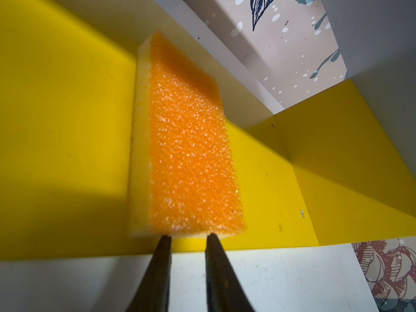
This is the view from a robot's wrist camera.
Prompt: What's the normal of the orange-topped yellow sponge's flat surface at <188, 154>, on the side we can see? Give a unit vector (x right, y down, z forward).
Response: x=0.75, y=-0.32, z=-0.58

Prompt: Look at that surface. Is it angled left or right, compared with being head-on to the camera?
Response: right

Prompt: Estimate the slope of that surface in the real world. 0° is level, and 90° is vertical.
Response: 3 degrees

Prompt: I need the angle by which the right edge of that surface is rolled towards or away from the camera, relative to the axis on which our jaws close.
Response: away by 43 degrees

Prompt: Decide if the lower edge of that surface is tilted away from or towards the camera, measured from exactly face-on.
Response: towards

